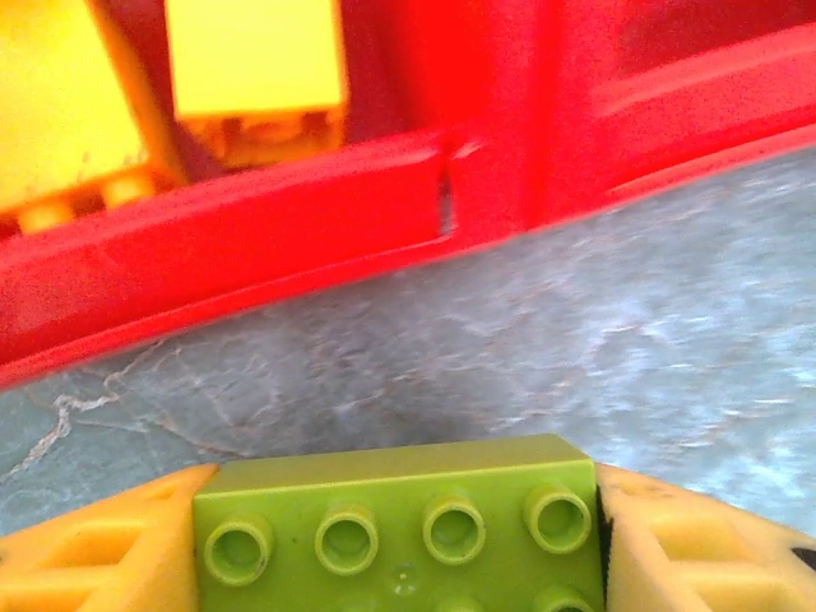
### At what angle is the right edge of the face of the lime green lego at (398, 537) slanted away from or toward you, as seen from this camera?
0°.

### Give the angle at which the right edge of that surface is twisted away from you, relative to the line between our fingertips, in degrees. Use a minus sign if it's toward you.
2

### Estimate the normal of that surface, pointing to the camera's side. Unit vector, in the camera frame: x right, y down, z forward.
(0.02, -0.09, -1.00)

